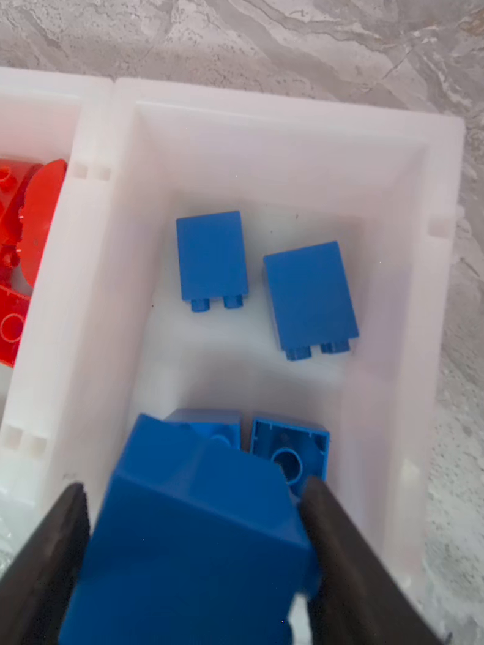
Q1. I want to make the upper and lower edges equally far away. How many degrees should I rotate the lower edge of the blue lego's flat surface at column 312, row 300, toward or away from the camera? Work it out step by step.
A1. Normal (right, down, forward): [-0.03, -0.08, -1.00]
Result: Turn it away from the camera by 7 degrees.

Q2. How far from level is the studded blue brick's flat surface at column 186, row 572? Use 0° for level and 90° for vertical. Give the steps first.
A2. Normal (right, down, forward): [0.02, 0.03, -1.00]
Up: [-0.04, -0.08, -1.00]
Result: 7 degrees.

